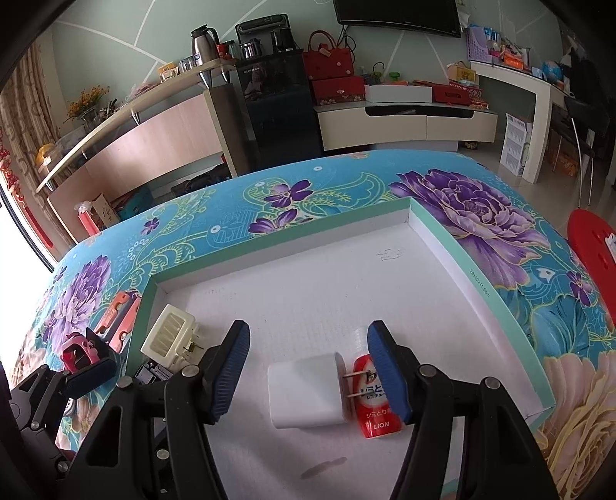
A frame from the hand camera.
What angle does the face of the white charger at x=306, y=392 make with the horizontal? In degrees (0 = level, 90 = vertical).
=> 9°.
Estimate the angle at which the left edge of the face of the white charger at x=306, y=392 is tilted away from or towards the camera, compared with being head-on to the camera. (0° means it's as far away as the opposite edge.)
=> Away by 19°.
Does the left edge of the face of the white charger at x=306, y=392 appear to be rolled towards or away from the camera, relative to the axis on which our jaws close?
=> Away.
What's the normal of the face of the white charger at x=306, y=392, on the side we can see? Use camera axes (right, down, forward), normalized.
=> x=-0.32, y=-0.63, z=-0.71
